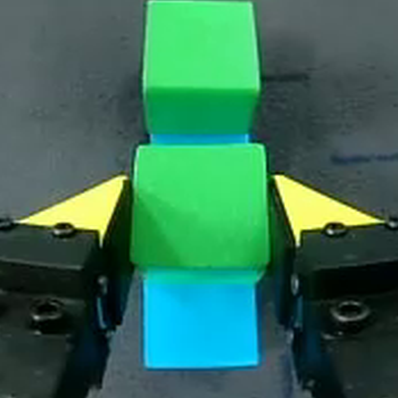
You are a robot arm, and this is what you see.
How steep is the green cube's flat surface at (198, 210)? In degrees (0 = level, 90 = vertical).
4 degrees
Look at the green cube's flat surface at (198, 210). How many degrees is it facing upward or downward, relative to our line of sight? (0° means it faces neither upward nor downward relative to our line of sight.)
16 degrees upward
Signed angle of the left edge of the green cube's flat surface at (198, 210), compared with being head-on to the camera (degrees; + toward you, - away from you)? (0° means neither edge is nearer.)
-2
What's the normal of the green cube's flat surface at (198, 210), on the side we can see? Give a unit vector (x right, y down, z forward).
x=-0.03, y=-0.30, z=-0.95
